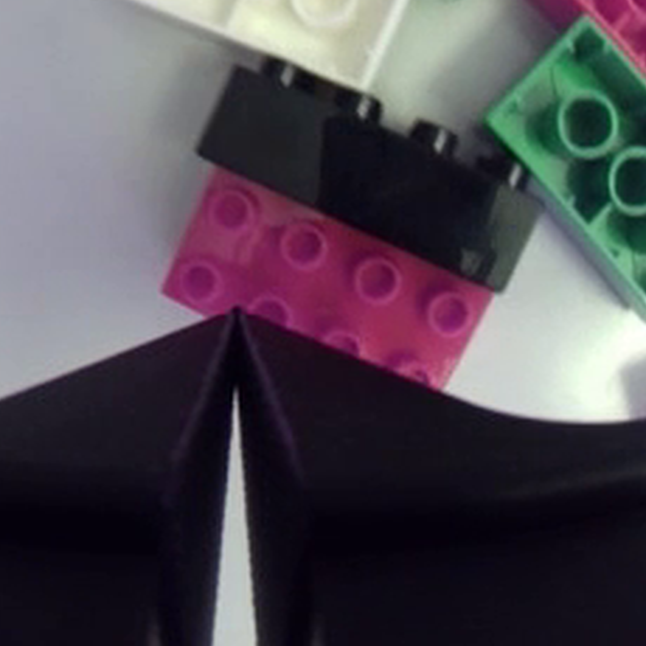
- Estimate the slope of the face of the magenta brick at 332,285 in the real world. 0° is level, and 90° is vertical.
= 1°
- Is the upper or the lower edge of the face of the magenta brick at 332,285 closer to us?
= the upper edge
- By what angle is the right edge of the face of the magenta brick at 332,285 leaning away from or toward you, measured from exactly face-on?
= 5° toward me
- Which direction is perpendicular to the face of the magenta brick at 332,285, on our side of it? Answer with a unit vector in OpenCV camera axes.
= x=-0.11, y=0.22, z=-0.97
